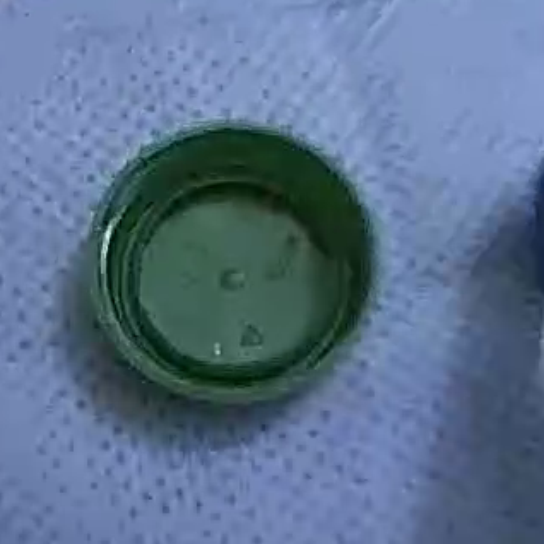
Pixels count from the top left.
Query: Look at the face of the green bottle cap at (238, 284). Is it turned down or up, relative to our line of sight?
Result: Up.
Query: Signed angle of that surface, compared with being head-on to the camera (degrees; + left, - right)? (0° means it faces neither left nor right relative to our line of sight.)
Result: 3
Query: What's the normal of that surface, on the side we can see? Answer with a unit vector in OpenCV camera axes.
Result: x=-0.02, y=-0.19, z=-0.98
